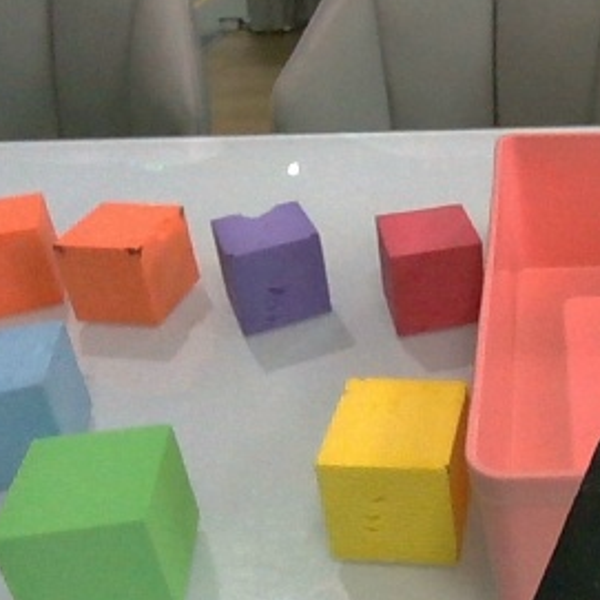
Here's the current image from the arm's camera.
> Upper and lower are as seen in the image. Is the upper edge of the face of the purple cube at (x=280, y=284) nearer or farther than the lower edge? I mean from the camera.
Nearer.
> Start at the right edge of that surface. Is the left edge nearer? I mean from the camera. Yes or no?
Yes.
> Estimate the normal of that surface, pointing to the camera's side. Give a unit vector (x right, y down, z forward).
x=0.27, y=0.54, z=-0.80
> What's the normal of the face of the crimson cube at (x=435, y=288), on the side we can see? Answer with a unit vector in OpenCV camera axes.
x=0.05, y=0.56, z=-0.83
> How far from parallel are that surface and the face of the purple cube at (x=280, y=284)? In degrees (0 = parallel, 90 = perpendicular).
13 degrees.
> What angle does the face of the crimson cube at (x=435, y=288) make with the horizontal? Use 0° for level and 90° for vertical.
88 degrees.
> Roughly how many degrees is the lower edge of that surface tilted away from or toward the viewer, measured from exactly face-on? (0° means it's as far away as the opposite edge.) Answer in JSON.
{"direction": "away", "degrees": 34}
